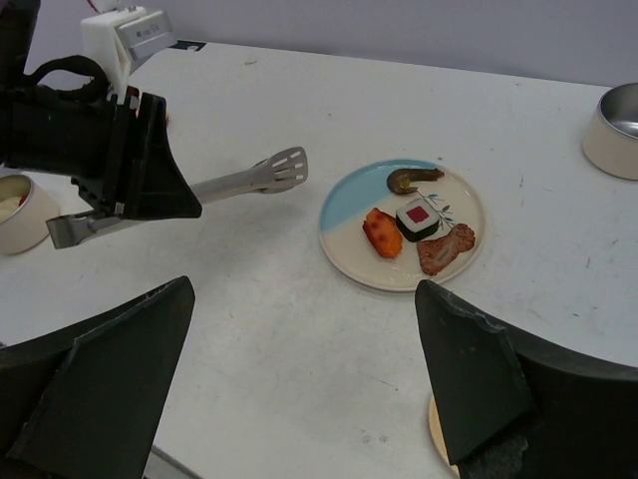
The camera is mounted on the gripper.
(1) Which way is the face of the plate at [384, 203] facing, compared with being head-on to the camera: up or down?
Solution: Up
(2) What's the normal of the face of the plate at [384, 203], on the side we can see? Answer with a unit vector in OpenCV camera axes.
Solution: [-0.18, -0.57, -0.80]
